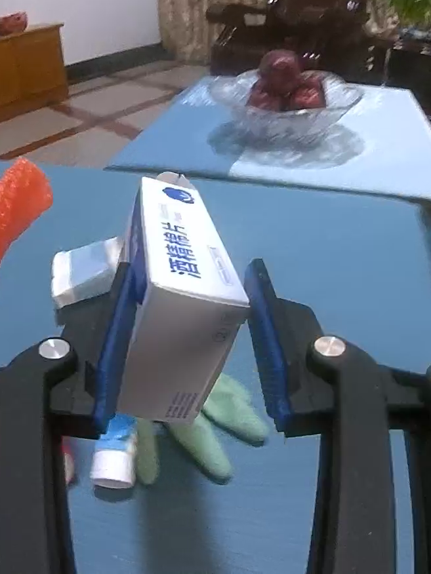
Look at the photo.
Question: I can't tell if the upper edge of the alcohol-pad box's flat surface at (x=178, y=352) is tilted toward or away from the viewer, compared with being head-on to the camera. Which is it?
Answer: toward

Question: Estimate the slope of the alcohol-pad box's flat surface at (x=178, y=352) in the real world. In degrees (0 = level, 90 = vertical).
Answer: 77°

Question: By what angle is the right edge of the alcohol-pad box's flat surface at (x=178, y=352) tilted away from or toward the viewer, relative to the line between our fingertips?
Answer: 5° away

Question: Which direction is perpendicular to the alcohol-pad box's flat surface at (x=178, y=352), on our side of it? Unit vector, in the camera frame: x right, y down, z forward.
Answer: (0.15, 0.50, -0.86)

